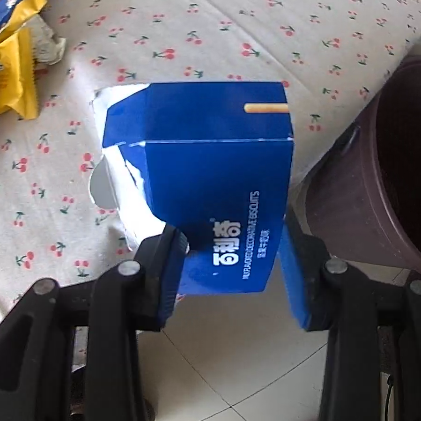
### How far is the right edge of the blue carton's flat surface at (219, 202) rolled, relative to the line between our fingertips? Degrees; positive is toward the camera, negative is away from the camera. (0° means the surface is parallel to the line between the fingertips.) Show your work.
Normal (right, down, forward): [-0.02, 0.67, -0.74]
Line between the fingertips: [1.00, 0.01, -0.06]
Result: -2

